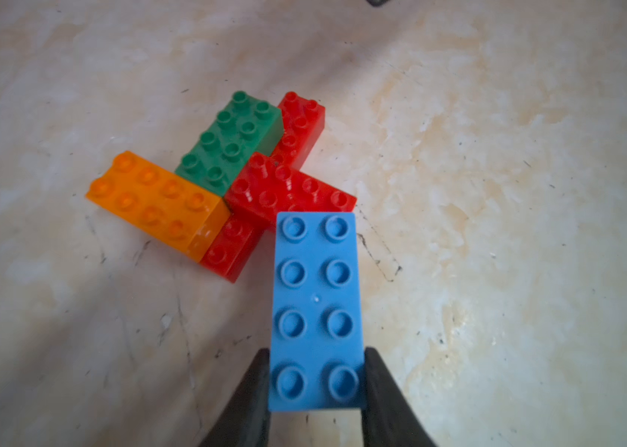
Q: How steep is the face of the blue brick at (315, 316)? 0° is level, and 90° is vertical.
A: 3 deg
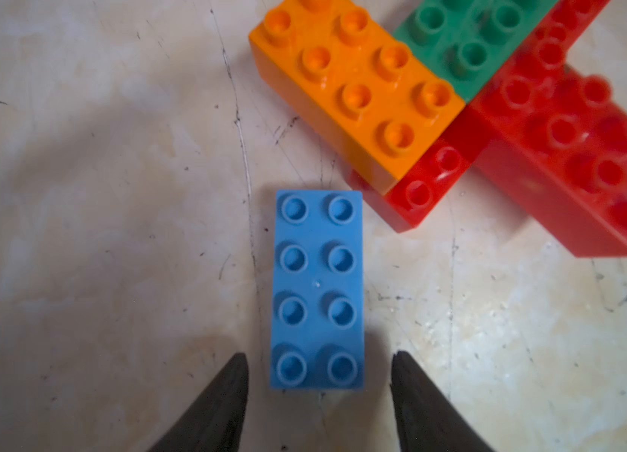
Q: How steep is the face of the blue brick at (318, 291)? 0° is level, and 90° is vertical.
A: 3 deg
